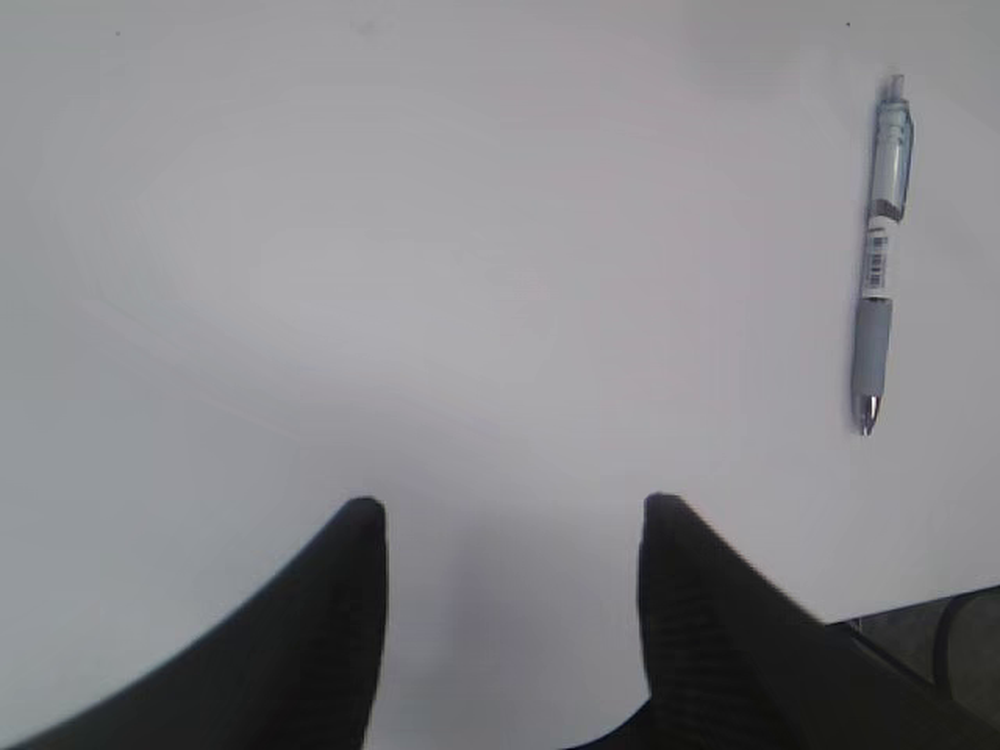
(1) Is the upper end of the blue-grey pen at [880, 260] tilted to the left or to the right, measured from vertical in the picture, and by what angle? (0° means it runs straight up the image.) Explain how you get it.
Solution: Ends: upper [901, 75]; lower [860, 434]
Result: Right by 7°
